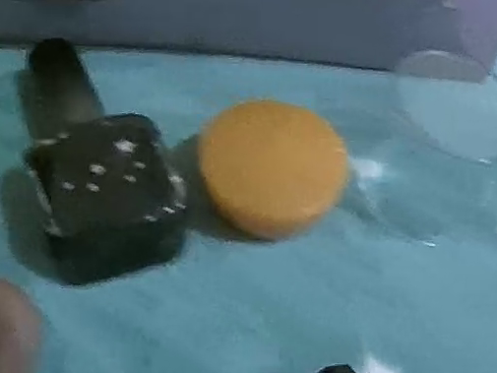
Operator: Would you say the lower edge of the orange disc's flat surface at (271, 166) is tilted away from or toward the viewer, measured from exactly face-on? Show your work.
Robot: Normal (right, down, forward): (0.11, -0.59, -0.80)
Result: toward the viewer
